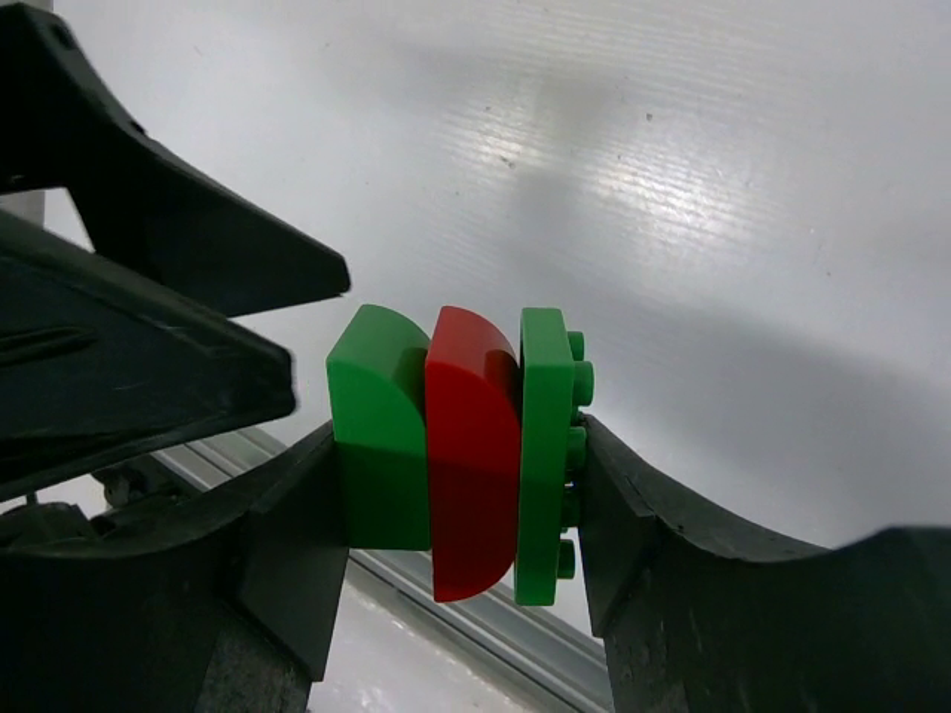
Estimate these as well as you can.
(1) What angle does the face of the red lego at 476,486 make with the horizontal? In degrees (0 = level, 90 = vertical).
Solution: 28 deg
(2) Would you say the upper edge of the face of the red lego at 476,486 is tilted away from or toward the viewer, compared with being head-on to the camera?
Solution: toward
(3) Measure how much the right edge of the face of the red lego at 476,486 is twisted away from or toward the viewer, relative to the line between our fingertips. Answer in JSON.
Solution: {"direction": "toward", "degrees": 1}
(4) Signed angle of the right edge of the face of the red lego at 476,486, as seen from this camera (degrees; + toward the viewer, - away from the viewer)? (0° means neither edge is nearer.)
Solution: 4
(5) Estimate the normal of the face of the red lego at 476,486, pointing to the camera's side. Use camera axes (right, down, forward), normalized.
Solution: x=-0.05, y=0.42, z=-0.90
